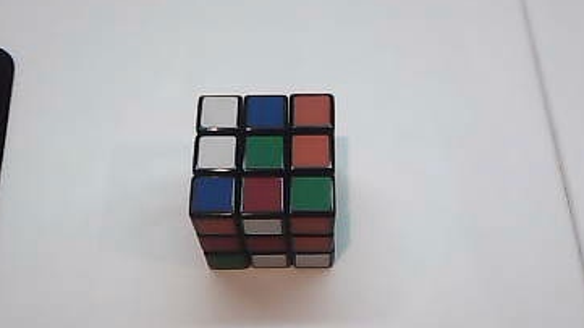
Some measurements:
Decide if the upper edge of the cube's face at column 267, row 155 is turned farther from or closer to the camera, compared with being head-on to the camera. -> Farther
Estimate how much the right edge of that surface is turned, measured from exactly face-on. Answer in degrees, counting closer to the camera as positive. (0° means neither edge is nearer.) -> 3
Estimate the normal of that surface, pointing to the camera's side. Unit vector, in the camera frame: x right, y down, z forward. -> (-0.02, -0.48, -0.88)
